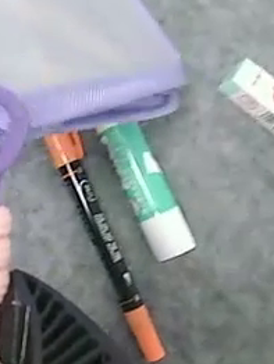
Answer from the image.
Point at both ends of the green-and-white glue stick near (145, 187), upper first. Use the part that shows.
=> (114, 120) and (178, 255)
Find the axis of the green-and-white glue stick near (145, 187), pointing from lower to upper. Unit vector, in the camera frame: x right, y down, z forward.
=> [-0.42, -0.90, 0.10]
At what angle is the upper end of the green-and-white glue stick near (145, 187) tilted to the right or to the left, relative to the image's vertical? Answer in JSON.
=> {"direction": "left", "degrees": 25}
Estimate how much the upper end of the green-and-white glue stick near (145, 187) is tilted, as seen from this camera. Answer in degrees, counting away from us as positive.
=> 5
